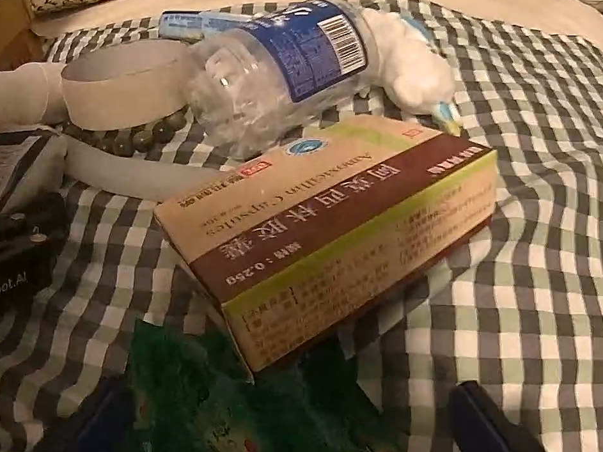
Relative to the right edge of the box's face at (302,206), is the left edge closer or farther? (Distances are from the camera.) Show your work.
Normal (right, down, forward): (-0.22, -0.82, -0.53)
Result: Farther
